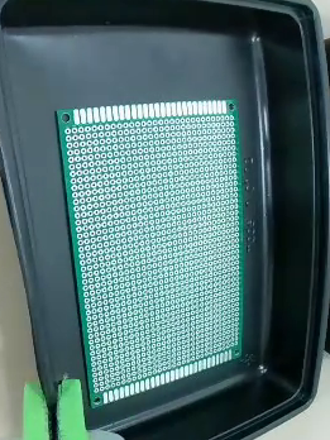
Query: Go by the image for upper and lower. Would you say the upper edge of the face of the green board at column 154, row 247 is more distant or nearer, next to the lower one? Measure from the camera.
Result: Nearer
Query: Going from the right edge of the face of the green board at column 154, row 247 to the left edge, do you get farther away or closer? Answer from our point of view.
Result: Closer
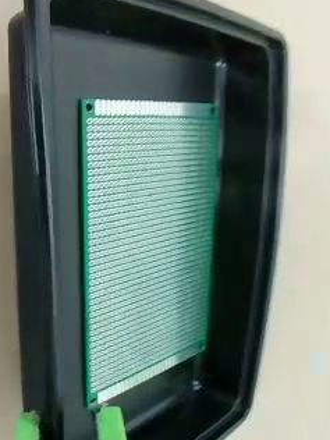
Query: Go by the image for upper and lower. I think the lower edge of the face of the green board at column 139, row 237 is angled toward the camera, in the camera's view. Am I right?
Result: No
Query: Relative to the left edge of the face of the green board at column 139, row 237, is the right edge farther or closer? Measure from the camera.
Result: Farther
